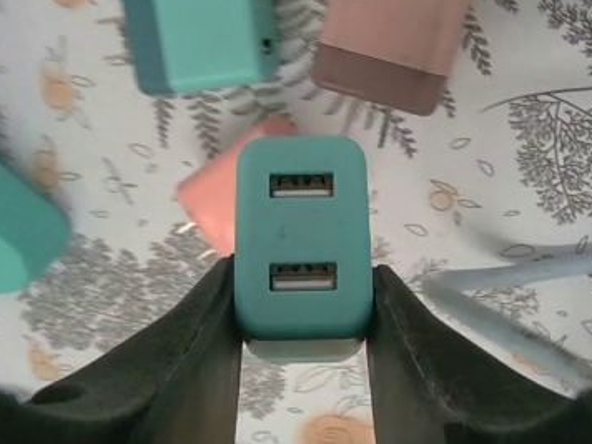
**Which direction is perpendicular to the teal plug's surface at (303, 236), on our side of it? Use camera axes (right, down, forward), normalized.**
[-0.05, -0.25, -0.97]

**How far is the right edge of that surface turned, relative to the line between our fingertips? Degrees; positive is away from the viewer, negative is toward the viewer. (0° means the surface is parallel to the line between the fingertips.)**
-1

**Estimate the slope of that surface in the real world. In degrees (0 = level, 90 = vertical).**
36 degrees

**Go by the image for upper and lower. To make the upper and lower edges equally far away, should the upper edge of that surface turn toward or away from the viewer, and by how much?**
turn it 13 degrees toward the viewer

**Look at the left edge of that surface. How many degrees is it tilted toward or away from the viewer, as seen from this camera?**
2 degrees away from the viewer

